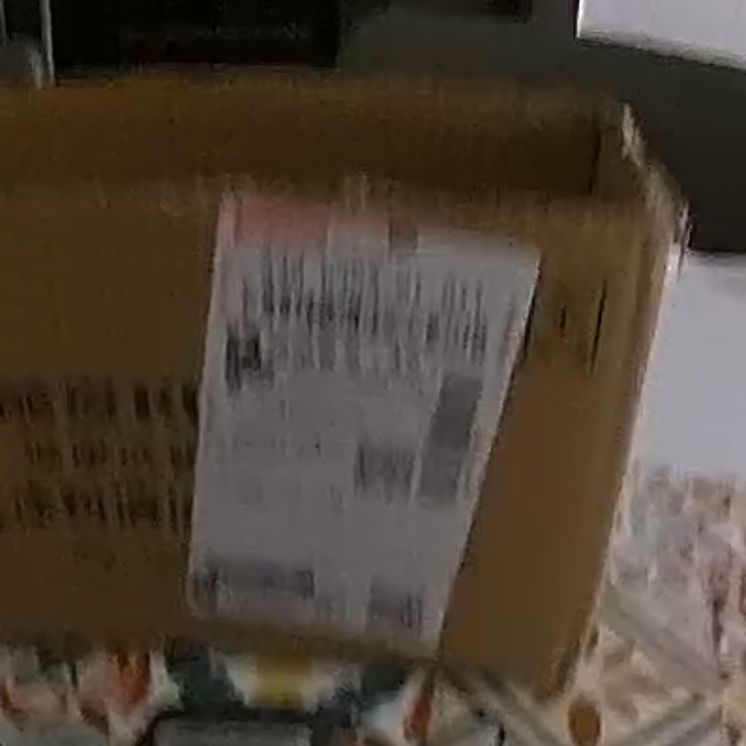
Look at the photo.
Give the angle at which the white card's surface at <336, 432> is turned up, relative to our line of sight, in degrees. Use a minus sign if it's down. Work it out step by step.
Normal (right, down, forward): (-0.10, 0.43, -0.90)
Result: -29

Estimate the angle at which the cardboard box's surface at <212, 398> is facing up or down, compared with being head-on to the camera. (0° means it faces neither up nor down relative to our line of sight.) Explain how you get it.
Normal (right, down, forward): (-0.10, 0.43, -0.90)
Result: 28 degrees down

